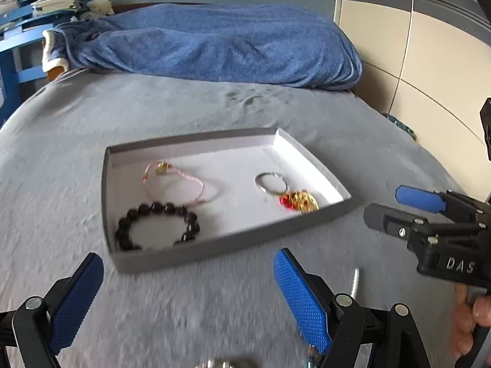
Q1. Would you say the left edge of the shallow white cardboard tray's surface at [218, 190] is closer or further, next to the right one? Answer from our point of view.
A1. closer

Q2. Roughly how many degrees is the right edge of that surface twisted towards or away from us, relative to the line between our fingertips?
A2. away from us by 1 degree

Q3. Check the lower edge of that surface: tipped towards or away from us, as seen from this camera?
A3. towards us

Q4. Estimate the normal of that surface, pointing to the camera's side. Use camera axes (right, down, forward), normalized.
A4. (0.18, -0.77, -0.62)

